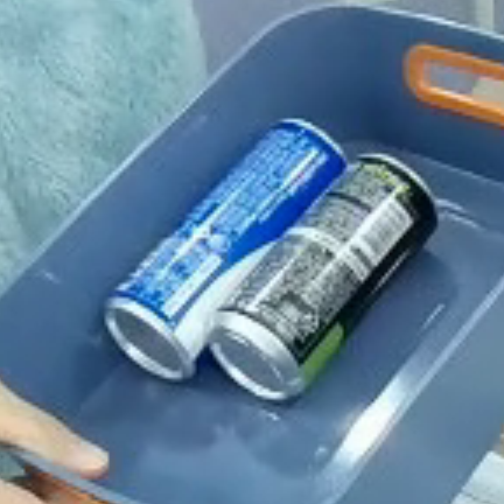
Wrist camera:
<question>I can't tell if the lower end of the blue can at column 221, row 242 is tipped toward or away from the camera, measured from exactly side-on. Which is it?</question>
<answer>Toward.</answer>
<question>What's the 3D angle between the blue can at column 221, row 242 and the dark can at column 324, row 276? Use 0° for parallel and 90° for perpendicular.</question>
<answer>2 deg.</answer>
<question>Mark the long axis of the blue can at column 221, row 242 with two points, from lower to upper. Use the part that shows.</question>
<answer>column 126, row 355 and column 320, row 132</answer>
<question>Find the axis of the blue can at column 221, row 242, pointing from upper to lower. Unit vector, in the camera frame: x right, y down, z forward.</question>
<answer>(-0.58, 0.69, -0.43)</answer>
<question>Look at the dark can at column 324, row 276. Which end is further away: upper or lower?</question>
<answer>Upper.</answer>
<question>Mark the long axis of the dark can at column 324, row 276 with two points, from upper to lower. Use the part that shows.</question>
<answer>column 414, row 173 and column 235, row 380</answer>
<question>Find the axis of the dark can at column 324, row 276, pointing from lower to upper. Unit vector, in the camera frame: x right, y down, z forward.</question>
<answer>(0.61, -0.68, 0.42)</answer>
